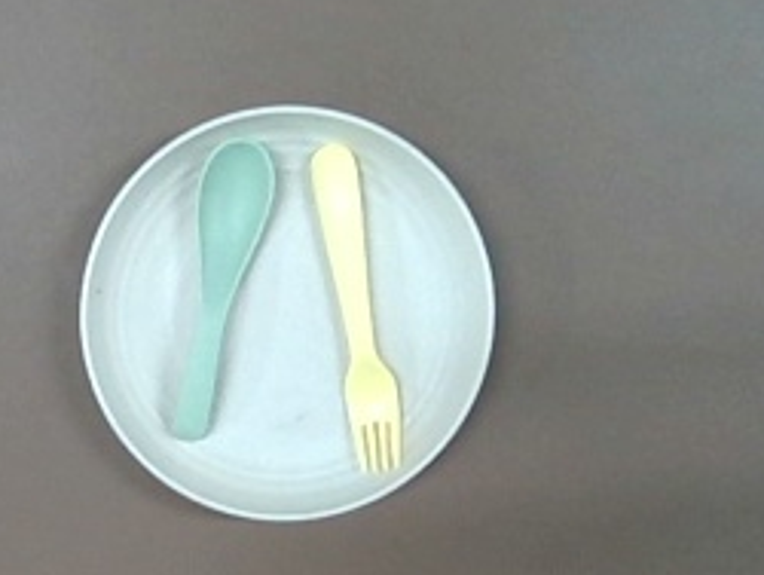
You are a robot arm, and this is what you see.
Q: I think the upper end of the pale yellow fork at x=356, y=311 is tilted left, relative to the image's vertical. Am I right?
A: yep
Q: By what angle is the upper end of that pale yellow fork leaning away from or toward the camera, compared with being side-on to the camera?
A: toward by 5°
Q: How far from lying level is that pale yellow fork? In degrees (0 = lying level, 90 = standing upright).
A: 1°
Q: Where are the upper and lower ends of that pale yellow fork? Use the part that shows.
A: x=327, y=145 and x=384, y=473
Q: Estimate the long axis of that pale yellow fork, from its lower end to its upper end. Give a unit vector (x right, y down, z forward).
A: [-0.18, -0.98, -0.07]
